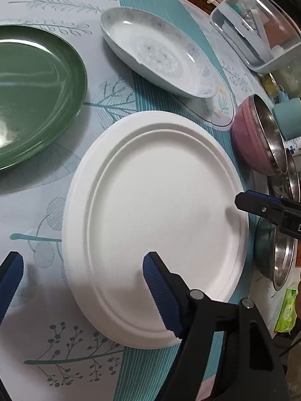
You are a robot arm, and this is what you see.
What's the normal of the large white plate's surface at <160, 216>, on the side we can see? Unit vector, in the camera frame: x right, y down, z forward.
x=0.51, y=-0.09, z=-0.85
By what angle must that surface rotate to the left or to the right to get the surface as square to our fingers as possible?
turn it 11 degrees to the left
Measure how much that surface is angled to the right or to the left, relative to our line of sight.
34 degrees to the right
